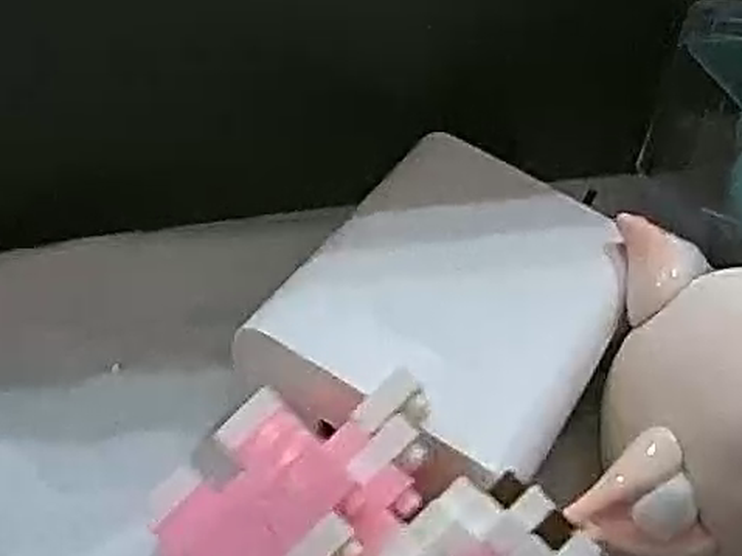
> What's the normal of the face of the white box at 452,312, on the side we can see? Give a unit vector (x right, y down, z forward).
(0.15, -0.66, -0.74)
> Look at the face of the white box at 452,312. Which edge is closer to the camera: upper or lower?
lower
